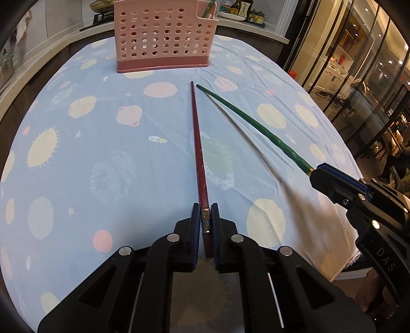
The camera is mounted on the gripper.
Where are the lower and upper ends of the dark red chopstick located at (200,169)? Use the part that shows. (210,257) and (191,81)
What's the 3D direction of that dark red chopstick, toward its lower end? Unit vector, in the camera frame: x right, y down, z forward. [0.10, 0.85, -0.51]
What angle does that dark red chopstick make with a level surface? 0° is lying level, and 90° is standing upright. 1 deg
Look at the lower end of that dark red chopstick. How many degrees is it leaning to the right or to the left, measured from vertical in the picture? 6 deg right
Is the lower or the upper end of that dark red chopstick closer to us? lower
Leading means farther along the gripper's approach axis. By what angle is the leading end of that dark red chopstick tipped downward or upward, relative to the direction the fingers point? 44 deg up
